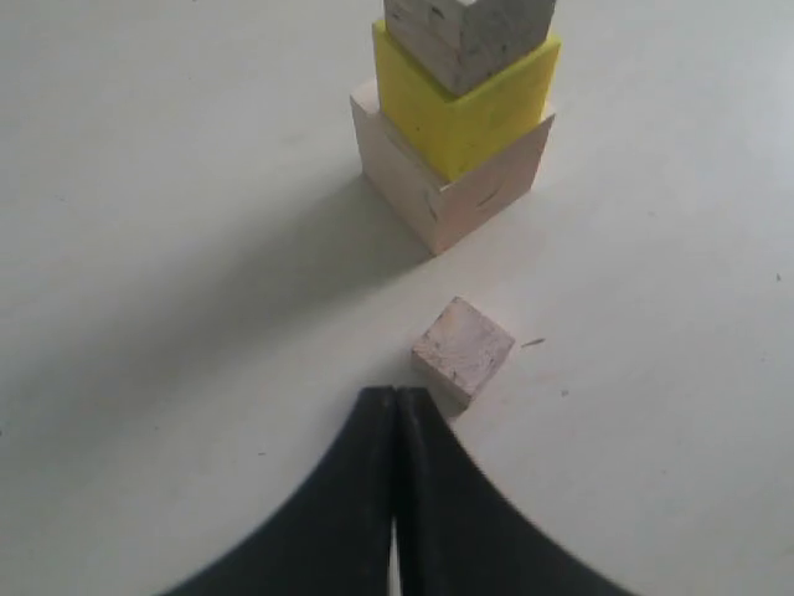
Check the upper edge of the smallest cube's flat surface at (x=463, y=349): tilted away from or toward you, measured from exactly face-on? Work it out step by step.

Normal (right, down, forward): (-0.03, -0.34, -0.94)
Result: away

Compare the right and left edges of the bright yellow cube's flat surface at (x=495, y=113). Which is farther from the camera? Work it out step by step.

Normal (right, down, forward): (0.59, 0.75, -0.32)
Result: right

